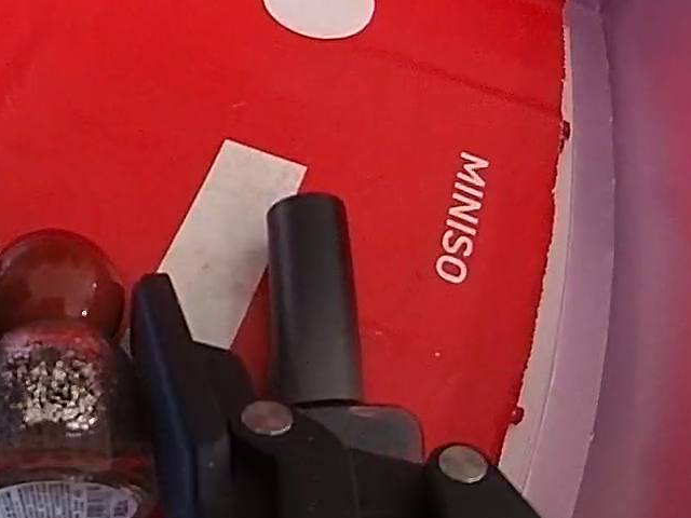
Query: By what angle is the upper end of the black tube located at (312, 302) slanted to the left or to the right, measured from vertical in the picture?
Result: 3° left.
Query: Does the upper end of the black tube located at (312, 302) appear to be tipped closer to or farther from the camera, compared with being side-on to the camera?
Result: Farther.
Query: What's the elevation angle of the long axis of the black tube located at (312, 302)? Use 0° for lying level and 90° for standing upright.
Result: 2°.
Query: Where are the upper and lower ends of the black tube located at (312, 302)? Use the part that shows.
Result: (304, 193) and (316, 410)
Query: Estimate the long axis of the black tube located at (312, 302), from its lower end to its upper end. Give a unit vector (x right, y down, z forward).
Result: x=-0.11, y=-0.90, z=0.43
